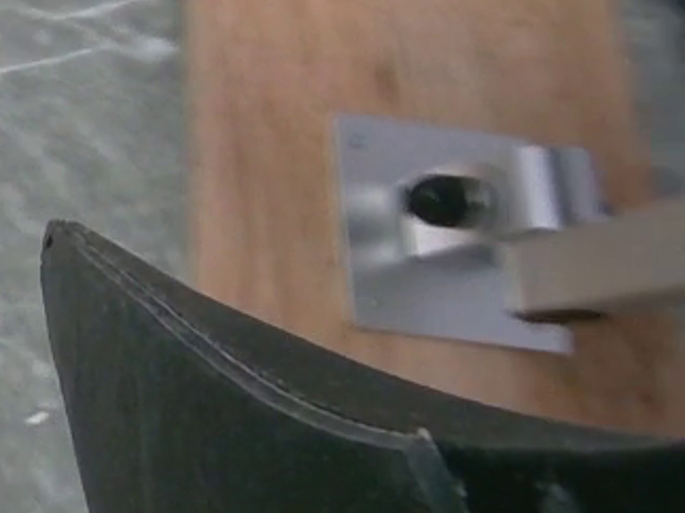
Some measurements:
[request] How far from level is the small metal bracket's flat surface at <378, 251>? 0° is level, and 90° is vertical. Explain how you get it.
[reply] Normal (right, down, forward): (0.54, -0.23, -0.81)
Up: (0.56, -0.22, -0.80)
Result: 1°
